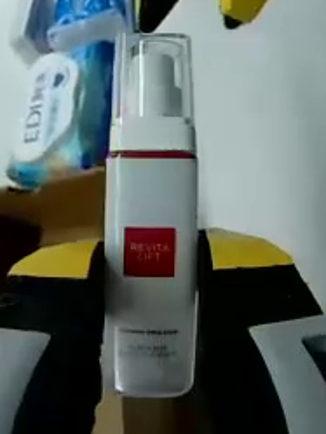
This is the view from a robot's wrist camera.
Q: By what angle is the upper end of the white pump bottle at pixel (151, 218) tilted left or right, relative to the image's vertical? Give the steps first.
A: Ends: upper (152, 35); lower (148, 396)
Result: 1° right
